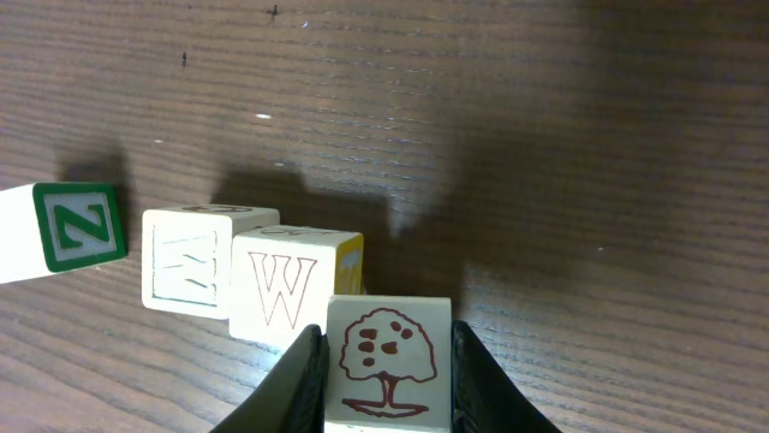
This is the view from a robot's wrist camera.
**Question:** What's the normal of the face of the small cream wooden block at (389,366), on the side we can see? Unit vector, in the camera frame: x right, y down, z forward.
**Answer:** [-0.06, -0.33, -0.94]

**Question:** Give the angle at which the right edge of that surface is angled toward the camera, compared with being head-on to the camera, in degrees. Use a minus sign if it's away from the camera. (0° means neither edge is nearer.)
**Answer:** 3

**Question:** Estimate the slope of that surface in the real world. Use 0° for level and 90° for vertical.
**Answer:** 24°.

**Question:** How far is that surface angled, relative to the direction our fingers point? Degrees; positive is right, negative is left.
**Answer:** -5

